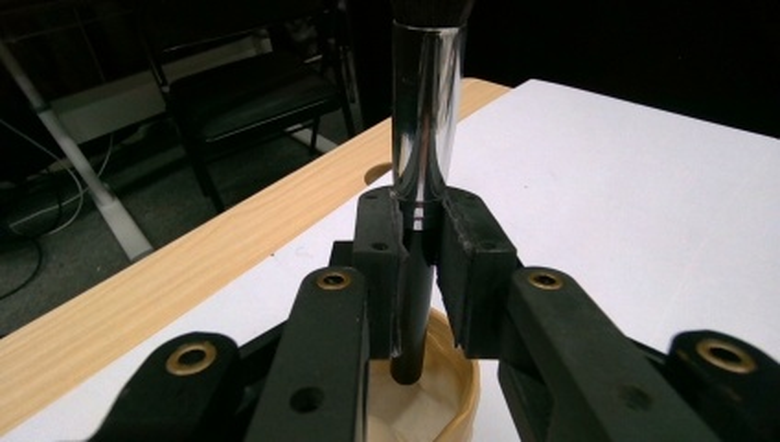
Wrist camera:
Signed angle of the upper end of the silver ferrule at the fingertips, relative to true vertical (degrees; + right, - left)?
4
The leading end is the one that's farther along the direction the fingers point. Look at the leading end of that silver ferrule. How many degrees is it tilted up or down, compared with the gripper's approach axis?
Down by 70 degrees
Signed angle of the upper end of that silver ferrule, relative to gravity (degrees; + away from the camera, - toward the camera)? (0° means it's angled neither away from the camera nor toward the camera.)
5
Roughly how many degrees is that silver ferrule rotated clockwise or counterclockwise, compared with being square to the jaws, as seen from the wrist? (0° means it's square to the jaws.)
Clockwise by 1 degree
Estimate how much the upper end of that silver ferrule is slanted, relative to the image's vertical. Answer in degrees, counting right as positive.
4
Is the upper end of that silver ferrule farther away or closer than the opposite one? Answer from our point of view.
Closer
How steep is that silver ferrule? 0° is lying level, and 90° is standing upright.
84 degrees
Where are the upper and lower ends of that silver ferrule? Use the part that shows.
(x=430, y=26) and (x=417, y=229)
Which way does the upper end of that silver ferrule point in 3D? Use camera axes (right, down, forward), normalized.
x=0.01, y=-0.79, z=-0.61
